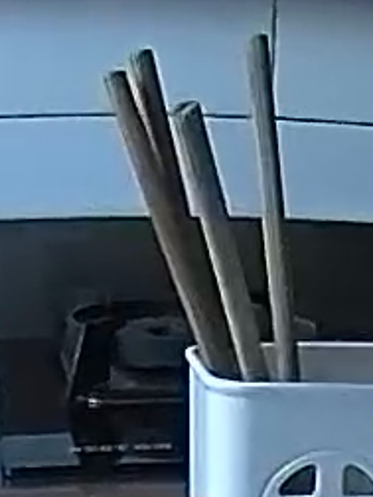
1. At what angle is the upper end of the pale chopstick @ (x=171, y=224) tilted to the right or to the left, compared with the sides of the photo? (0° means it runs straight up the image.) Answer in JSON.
{"direction": "left", "degrees": 21}
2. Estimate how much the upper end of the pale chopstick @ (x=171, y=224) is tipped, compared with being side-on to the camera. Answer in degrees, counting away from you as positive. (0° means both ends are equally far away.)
-1
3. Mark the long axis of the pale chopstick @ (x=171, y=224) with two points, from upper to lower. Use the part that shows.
(x=113, y=70) and (x=228, y=379)
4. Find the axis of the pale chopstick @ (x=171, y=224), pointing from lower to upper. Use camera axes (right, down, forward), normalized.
x=-0.34, y=-0.94, z=-0.04
